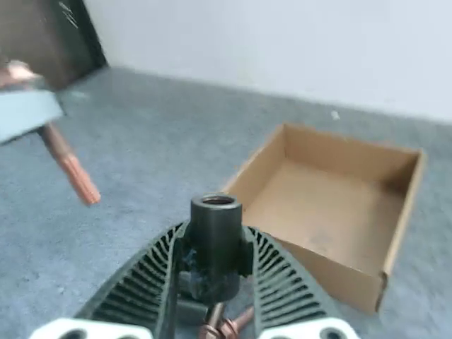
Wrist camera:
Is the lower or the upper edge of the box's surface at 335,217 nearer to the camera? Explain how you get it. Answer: Normal (right, down, forward): x=-0.14, y=-0.76, z=-0.64
Result: Lower
